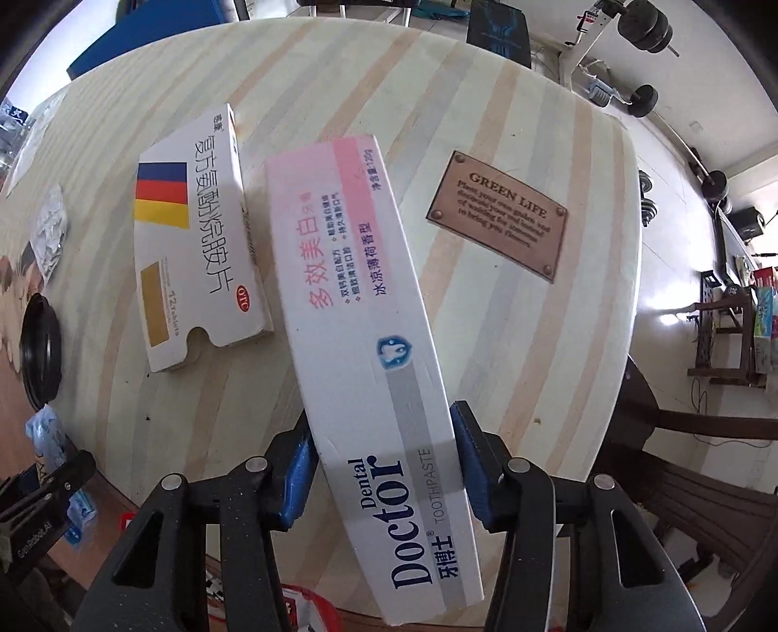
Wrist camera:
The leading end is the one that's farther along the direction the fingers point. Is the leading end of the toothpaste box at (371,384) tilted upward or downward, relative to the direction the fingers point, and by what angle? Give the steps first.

Ends: upper (320,141); lower (434,619)
Axis, lower to upper (right, down, forward): x=-0.23, y=-0.96, z=0.13
Fingers: x=-0.02, y=-0.22, z=0.98
Result: 70 degrees upward

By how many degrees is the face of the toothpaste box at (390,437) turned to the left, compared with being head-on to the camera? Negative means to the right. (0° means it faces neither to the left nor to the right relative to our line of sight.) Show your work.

Normal (right, down, forward): x=0.00, y=-0.15, z=-0.99
Result: 0

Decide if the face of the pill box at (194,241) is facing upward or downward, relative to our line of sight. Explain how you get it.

Normal (right, down, forward): x=0.04, y=-0.11, z=-0.99
Result: upward

